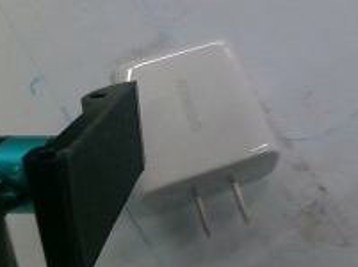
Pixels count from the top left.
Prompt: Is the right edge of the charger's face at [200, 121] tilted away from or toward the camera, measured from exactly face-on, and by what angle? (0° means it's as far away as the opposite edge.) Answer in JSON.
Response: {"direction": "toward", "degrees": 7}

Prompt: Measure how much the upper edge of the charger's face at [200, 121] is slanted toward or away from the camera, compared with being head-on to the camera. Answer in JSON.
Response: {"direction": "away", "degrees": 26}

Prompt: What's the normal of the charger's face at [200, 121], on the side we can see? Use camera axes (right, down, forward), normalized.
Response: (-0.15, -0.40, -0.90)

